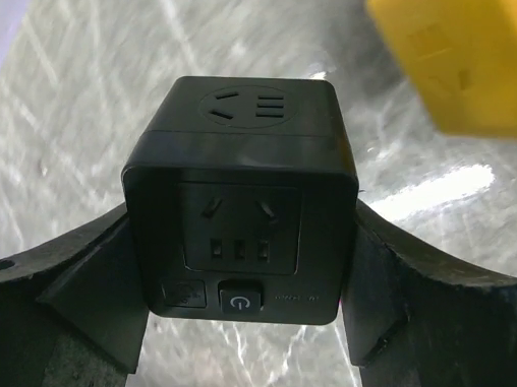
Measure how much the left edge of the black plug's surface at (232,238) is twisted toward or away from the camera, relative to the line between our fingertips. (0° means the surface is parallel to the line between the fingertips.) 6 degrees away.
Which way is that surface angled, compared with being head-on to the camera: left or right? Left.
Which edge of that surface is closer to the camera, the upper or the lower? Upper.
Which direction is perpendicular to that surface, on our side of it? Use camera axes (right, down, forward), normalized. (-0.12, 0.55, -0.83)
